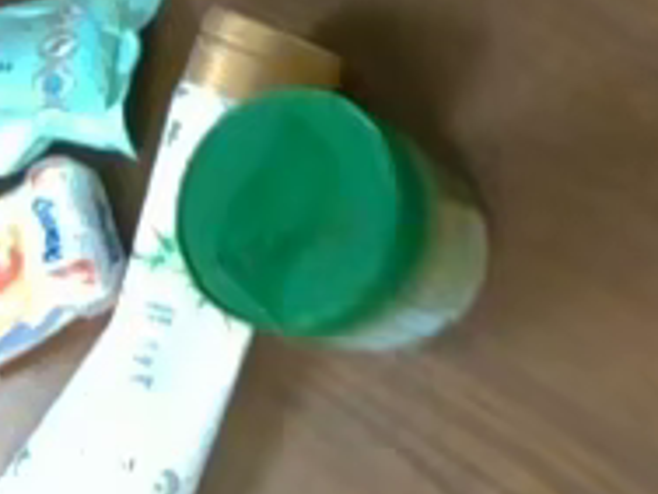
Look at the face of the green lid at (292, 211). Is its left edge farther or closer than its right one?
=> farther
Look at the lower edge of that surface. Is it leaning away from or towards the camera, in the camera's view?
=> towards the camera
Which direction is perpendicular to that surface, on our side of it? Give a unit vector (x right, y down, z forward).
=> x=-0.41, y=-0.13, z=-0.90
